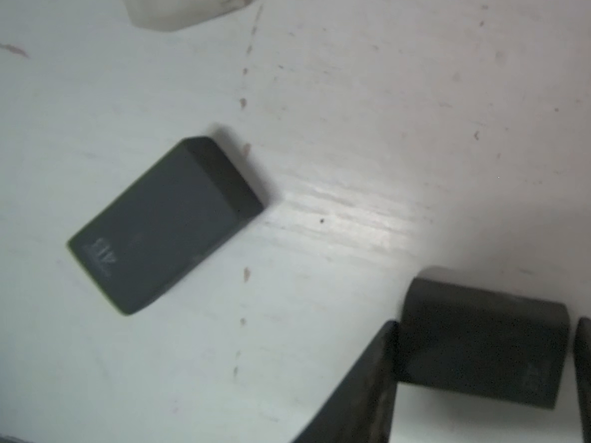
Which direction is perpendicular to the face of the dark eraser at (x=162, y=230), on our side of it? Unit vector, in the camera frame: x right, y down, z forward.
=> (-0.50, 0.29, -0.82)
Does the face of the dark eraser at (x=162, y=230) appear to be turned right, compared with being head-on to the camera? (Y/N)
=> N
